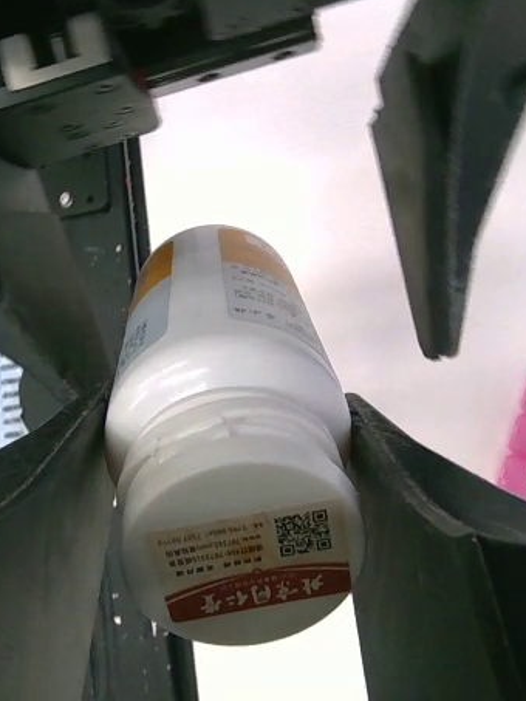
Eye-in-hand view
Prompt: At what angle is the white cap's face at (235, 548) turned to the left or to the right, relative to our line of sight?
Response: 7° to the right

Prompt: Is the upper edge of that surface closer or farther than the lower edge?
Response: closer

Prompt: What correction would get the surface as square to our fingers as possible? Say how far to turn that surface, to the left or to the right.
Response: turn it 6° to the left

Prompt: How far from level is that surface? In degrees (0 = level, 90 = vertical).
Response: 36°

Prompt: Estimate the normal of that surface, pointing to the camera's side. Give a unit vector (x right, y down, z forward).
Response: x=0.13, y=0.42, z=-0.90

